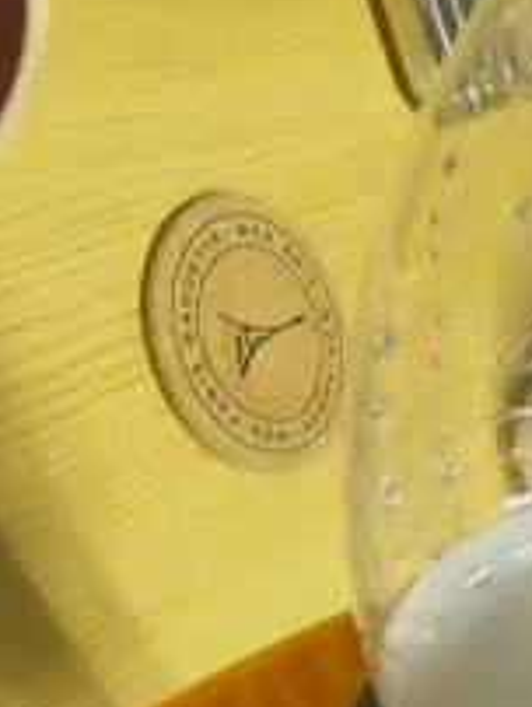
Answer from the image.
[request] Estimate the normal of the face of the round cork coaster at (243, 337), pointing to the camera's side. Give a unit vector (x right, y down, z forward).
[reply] [0.72, -0.25, -0.65]
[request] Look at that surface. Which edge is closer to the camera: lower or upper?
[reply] lower
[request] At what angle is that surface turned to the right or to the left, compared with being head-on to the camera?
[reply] 47 degrees right
